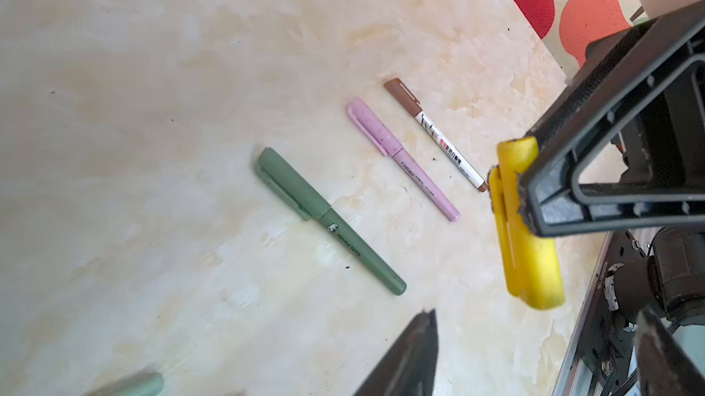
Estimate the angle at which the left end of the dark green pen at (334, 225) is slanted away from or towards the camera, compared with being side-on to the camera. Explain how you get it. Ends: left (256, 156); right (406, 289)
Axis, right to left (right, down, forward): (-0.73, -0.69, -0.05)
Result: Towards the camera by 4 deg
